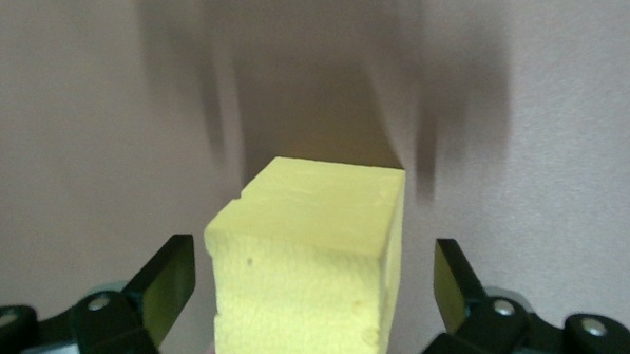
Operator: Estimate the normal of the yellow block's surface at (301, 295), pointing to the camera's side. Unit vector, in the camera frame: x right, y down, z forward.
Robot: [-0.29, 0.41, -0.87]
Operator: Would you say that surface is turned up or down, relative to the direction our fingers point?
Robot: Down.
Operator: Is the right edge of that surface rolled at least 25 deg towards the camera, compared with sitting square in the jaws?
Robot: No.
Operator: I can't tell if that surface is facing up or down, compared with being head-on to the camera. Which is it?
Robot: Down.
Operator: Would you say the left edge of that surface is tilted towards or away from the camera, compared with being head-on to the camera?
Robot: Away from the camera.
